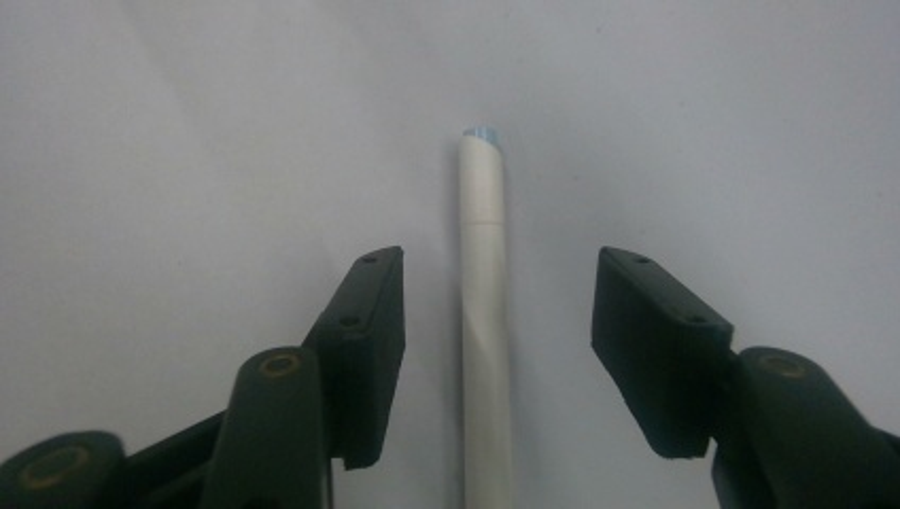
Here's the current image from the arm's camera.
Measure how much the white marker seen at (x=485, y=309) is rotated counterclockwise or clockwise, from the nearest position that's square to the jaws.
1° counterclockwise

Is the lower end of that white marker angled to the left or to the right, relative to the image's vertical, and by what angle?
1° to the right

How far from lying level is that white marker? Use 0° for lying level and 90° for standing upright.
1°

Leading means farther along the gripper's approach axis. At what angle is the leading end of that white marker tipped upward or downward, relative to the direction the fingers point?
68° upward

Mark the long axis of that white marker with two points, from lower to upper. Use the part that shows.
(x=489, y=508) and (x=482, y=127)

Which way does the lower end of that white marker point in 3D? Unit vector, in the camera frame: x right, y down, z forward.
[0.01, 1.00, -0.08]

